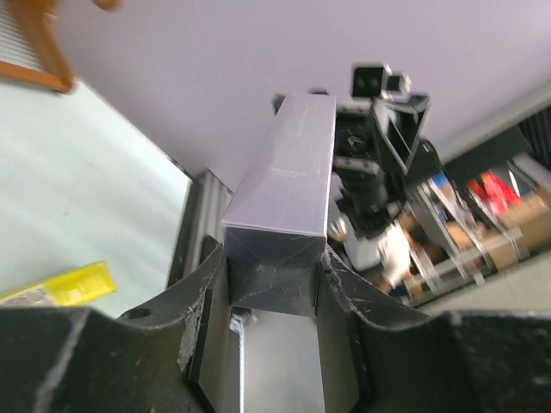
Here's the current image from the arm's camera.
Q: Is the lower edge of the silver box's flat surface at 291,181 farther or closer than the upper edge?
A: closer
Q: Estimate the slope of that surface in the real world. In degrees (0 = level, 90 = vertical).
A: 50°
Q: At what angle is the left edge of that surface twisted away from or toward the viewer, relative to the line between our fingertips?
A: 4° toward
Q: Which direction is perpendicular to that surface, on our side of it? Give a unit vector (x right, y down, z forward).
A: (0.05, -0.82, -0.56)
